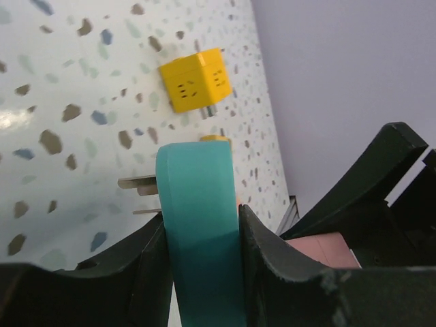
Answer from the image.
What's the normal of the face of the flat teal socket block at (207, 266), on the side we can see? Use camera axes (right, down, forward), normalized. (0.07, 0.23, -0.97)
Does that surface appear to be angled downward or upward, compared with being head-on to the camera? Down.
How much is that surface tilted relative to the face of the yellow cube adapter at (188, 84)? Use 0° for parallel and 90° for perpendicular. 32°.
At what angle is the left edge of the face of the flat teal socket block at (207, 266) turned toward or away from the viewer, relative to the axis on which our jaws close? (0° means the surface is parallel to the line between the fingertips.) Toward by 4°.
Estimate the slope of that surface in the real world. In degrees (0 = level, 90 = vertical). 59°.
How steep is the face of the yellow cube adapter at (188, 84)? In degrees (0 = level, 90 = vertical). 90°.
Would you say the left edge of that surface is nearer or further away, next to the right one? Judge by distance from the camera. Further away.
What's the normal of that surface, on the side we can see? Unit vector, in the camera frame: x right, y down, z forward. (-0.40, 0.46, -0.79)
